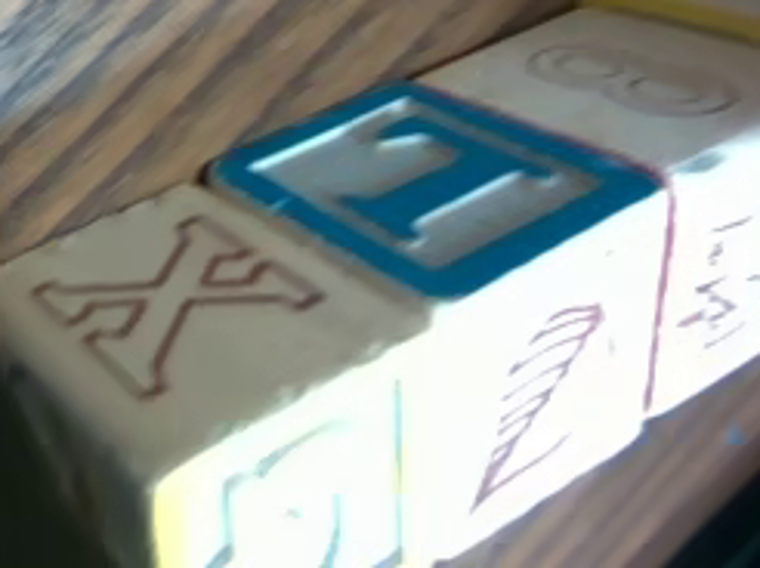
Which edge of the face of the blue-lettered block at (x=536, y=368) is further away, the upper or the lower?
the lower edge
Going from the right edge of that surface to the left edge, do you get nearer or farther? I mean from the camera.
nearer
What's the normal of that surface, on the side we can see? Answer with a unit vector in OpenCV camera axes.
[0.73, 0.40, -0.56]
